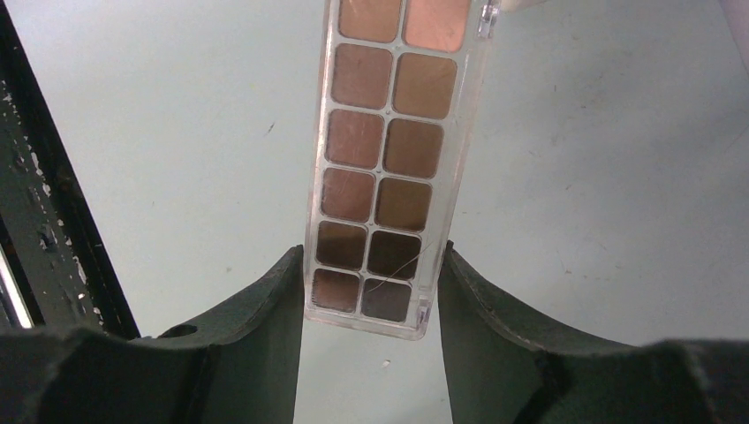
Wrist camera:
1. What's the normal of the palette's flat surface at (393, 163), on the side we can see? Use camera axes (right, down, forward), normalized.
x=-0.12, y=0.30, z=-0.95
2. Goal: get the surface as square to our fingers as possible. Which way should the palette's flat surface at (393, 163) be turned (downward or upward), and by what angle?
turn it 33° down
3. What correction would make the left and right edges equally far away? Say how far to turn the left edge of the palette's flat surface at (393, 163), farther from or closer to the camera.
turn it 4° closer to the camera
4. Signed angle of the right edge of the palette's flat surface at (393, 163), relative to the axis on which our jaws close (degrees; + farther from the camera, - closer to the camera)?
-7
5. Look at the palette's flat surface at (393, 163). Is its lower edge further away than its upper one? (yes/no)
yes
